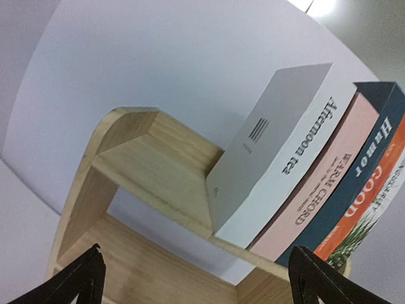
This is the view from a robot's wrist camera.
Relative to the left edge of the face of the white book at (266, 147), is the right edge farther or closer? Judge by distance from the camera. closer
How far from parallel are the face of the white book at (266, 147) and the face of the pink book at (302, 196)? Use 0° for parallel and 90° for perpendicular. 87°
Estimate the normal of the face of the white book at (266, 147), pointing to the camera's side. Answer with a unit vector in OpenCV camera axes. (-0.85, -0.49, -0.21)
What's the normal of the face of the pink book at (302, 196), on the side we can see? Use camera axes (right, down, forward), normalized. (0.02, 0.28, -0.96)
